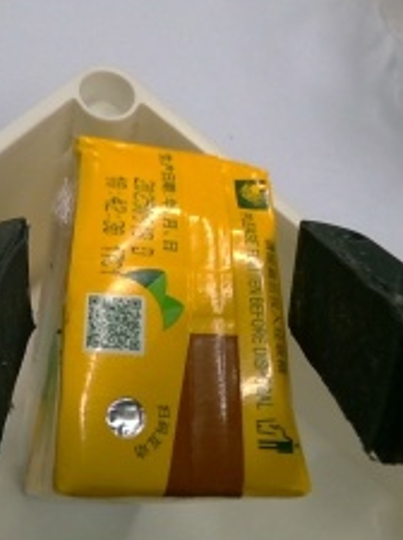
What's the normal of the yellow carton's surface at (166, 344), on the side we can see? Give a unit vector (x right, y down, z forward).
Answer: x=0.28, y=-0.38, z=-0.88
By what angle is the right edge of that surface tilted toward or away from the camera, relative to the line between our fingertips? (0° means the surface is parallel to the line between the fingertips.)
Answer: 7 degrees away from the camera.
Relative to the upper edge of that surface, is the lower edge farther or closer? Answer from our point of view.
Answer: Closer.
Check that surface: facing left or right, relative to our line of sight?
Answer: Right.
